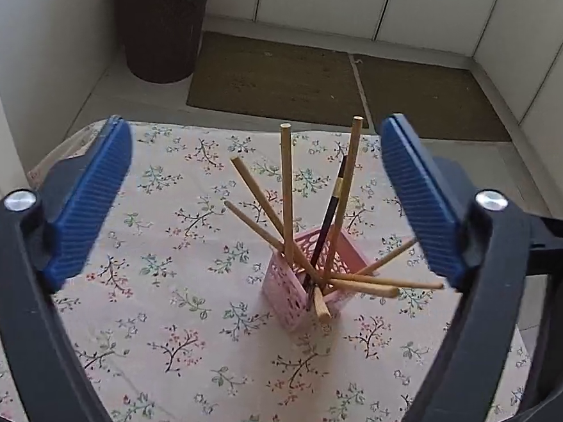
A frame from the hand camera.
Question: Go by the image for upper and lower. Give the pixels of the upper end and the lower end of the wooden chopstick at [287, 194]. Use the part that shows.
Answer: [285, 123] and [288, 264]

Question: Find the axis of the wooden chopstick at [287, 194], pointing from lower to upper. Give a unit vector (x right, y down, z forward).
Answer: x=-0.03, y=-0.78, z=-0.63

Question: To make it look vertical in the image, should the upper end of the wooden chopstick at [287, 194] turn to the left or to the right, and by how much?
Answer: Turn it 1 degree right.

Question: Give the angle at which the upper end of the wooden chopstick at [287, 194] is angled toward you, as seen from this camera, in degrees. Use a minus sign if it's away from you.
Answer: 38

